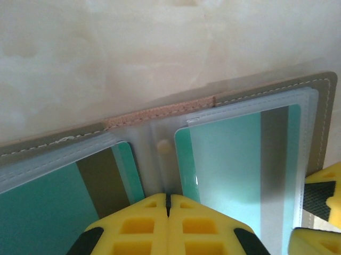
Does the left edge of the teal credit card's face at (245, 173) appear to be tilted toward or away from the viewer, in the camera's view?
Toward.
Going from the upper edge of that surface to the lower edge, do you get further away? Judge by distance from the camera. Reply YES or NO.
YES
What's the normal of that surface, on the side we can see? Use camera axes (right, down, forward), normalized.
[0.17, 0.33, -0.93]
